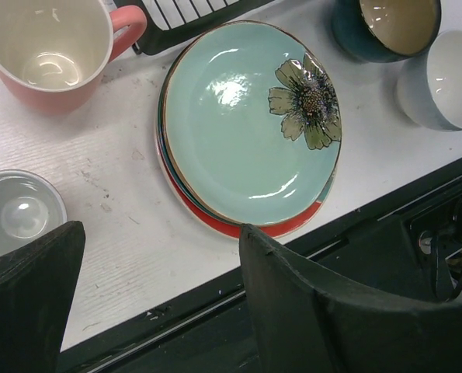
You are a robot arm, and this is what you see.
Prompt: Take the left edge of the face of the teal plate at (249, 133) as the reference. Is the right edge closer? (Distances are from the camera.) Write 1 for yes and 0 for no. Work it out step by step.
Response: Normal (right, down, forward): [0.37, 0.02, -0.93]
Result: 0

